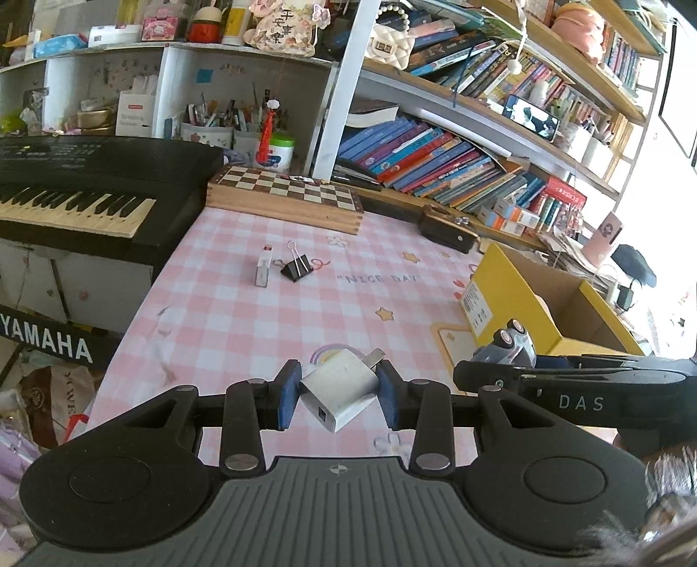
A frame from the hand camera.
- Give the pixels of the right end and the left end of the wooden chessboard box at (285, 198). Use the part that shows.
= (362, 217) and (208, 183)
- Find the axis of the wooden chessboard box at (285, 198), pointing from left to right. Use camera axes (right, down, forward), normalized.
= x=0.96, y=0.21, z=0.20
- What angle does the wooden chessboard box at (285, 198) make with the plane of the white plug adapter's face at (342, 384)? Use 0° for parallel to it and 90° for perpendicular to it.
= 14°.
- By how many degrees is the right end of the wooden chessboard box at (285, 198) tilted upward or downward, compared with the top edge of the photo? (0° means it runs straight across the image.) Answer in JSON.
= {"direction": "down", "degrees": 12}
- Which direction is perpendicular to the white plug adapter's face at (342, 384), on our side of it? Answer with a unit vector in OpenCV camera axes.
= x=0.04, y=-0.74, z=-0.67
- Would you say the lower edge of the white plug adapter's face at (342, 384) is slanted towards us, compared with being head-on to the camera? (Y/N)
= Y
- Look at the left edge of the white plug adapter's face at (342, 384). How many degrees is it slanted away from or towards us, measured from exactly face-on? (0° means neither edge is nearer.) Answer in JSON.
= {"direction": "towards", "degrees": 2}
